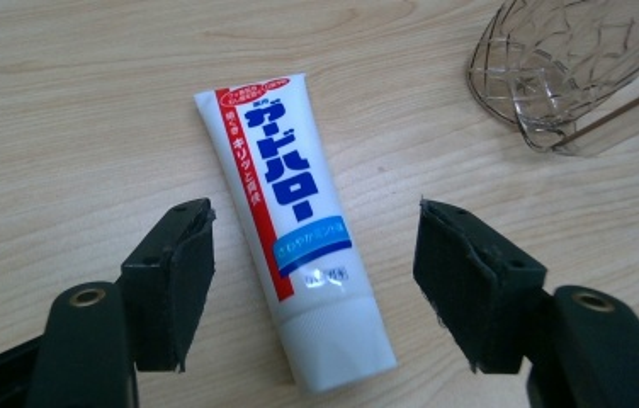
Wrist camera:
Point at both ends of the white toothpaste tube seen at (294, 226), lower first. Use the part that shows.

(346, 383) and (245, 77)

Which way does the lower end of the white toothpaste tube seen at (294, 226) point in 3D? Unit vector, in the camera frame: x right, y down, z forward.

(0.31, 0.83, -0.47)

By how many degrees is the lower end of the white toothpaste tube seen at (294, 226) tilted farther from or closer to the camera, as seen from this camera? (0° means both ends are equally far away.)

31° closer

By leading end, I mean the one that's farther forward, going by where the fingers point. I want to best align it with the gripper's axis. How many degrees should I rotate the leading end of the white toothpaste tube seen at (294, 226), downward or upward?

Turn it 42° down

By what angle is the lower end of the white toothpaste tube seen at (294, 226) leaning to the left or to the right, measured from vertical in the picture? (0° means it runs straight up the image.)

18° right

